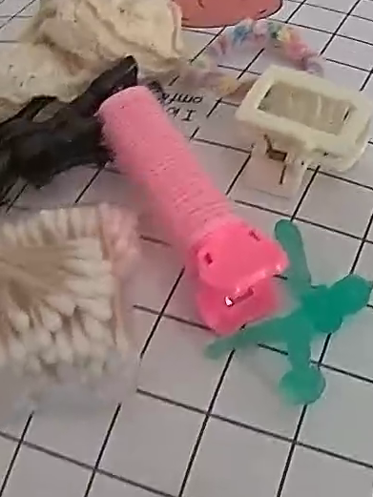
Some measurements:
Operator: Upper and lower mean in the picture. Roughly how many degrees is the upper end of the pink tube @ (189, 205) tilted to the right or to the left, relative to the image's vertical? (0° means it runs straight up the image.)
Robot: to the left by 35 deg
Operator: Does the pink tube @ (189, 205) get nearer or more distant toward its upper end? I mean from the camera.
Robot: more distant
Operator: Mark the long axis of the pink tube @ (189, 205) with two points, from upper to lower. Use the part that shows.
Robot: (112, 95) and (268, 316)
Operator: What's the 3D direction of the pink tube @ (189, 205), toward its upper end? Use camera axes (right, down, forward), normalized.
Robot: x=-0.49, y=-0.70, z=0.51
